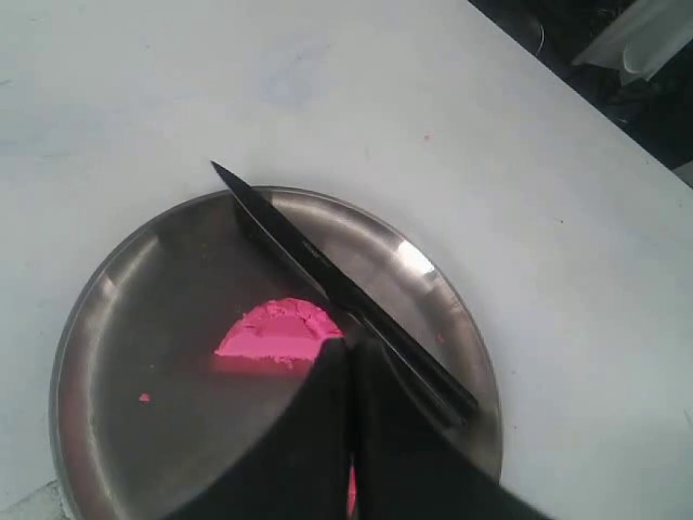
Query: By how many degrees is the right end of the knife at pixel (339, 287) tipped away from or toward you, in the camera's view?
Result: Toward by 3°
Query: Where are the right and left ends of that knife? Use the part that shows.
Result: (475, 414) and (208, 165)
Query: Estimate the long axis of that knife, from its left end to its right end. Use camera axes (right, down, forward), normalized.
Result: (0.73, 0.68, -0.07)
